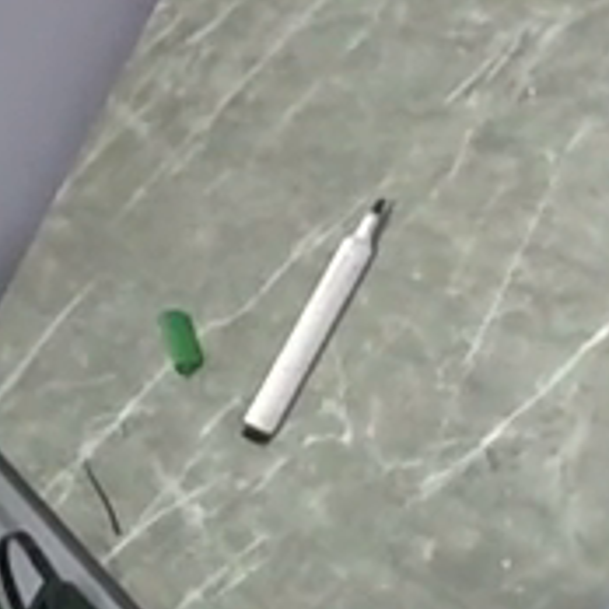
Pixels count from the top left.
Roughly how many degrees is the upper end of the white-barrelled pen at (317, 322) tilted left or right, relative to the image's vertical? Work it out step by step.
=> Ends: upper (385, 200); lower (252, 440)
Result: Right by 29 deg
